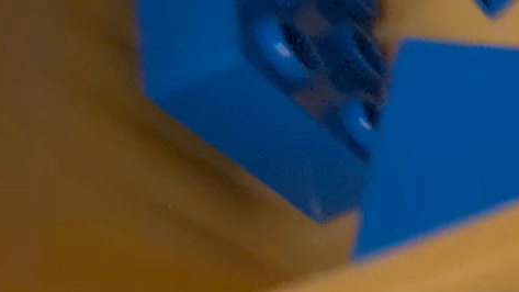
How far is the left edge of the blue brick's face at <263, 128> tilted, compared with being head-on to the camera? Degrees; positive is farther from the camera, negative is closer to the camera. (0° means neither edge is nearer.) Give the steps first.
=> Normal (right, down, forward): (-0.04, 0.72, -0.69)
Result: 4
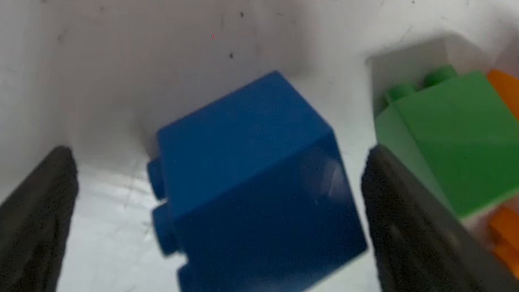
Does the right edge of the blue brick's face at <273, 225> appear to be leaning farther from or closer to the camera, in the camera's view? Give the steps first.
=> Normal (right, down, forward): (0.30, 0.49, -0.82)
Result: Farther.
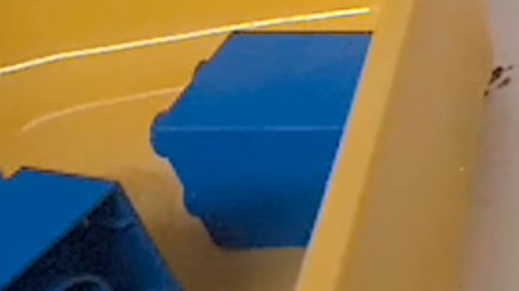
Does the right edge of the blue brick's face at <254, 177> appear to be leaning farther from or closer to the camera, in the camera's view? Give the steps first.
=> Normal (right, down, forward): (-0.45, 0.62, -0.65)
Result: Closer.
